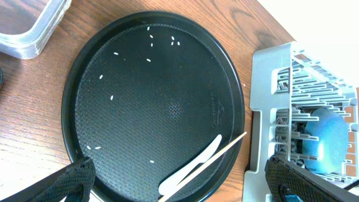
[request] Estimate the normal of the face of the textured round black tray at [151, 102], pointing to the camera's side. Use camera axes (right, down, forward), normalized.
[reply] [0.54, -0.06, -0.84]
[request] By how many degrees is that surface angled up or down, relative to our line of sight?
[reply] up by 4 degrees
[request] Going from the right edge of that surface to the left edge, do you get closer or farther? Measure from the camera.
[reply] closer
